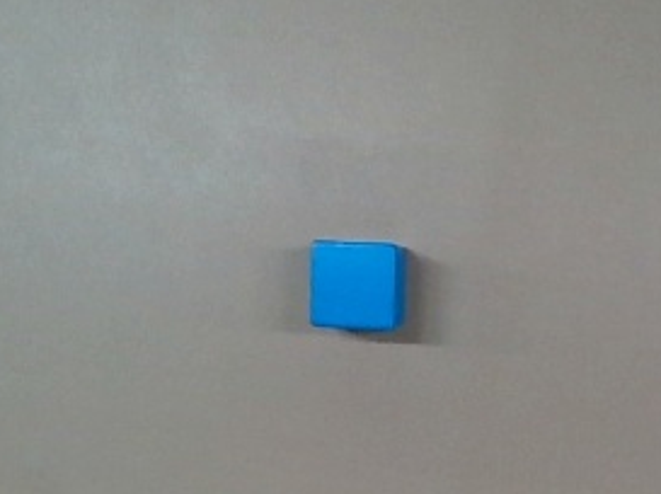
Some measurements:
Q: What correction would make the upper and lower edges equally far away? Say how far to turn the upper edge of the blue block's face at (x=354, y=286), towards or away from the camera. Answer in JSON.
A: {"turn": "away", "degrees": 4}
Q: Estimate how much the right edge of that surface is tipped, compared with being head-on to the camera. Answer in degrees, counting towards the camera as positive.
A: 11
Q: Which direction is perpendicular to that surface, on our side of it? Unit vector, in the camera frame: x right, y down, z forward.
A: [-0.21, 0.03, -0.98]
